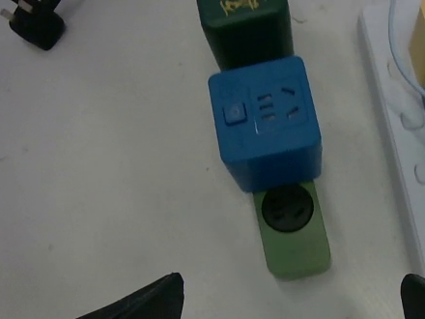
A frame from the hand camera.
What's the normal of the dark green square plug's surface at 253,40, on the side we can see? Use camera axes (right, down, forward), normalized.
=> (0.16, 0.88, -0.46)
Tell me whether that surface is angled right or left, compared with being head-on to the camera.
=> right
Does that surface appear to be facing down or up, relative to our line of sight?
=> down
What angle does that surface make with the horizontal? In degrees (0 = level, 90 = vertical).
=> 87 degrees
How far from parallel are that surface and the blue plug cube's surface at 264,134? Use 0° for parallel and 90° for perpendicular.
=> 87 degrees
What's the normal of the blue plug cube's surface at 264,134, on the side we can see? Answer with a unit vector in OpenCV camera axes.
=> (-0.27, -0.37, -0.89)
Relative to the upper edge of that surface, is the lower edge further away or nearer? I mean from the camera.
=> nearer
